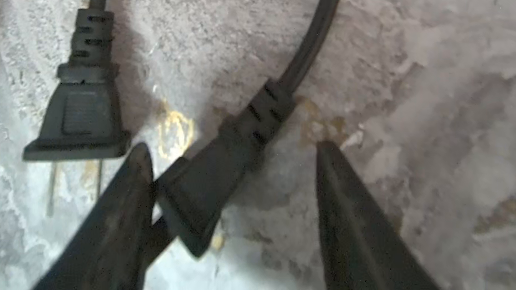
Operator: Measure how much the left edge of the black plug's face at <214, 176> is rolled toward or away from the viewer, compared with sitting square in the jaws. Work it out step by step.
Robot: Normal (right, down, forward): [0.13, -0.15, -0.98]
Line between the fingertips: [1.00, 0.00, 0.05]
Result: Toward the viewer by 5 deg.
